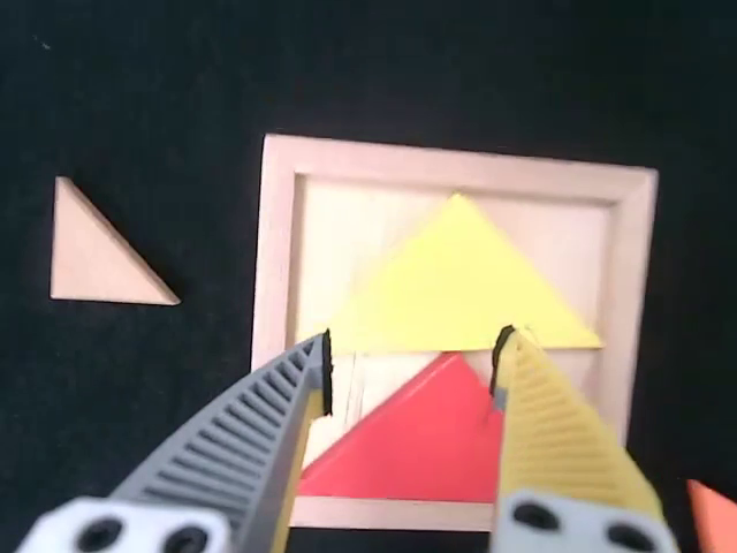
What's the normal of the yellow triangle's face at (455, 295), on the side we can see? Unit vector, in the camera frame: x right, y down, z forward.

[0.06, 0.09, -0.99]

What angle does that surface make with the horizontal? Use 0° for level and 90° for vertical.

3°

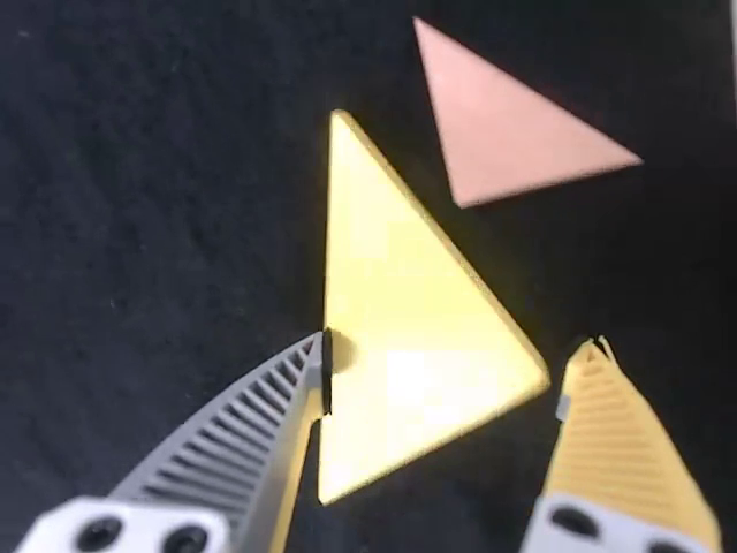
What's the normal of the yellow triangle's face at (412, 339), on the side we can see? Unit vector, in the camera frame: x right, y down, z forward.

[-0.16, 0.33, -0.93]

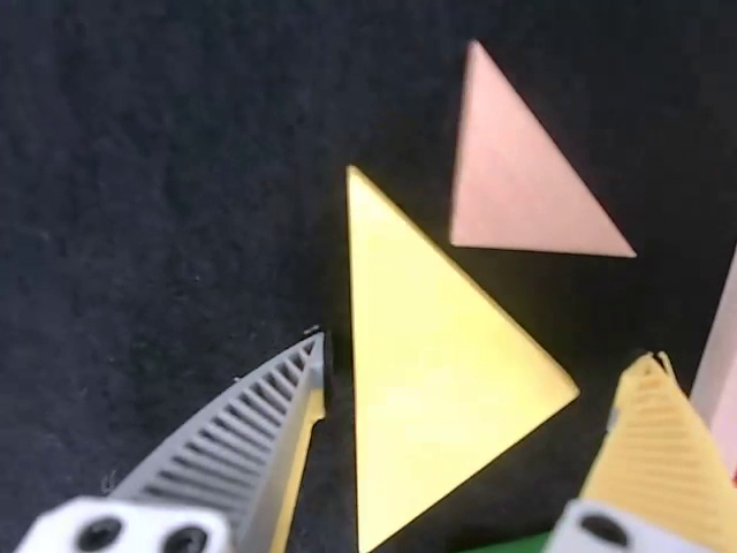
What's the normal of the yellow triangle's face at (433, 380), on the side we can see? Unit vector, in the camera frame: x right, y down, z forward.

[0.01, 0.38, -0.93]

